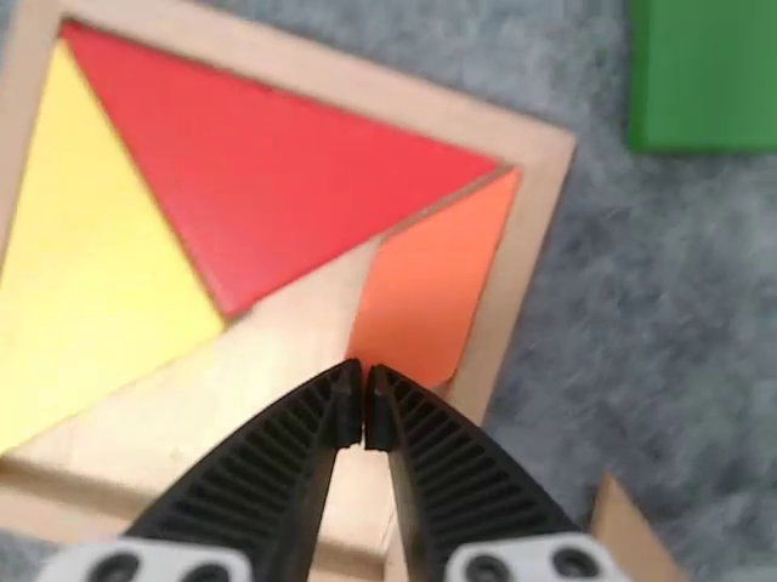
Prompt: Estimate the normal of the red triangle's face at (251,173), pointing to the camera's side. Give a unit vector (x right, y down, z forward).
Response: [0.01, 0.12, -0.99]

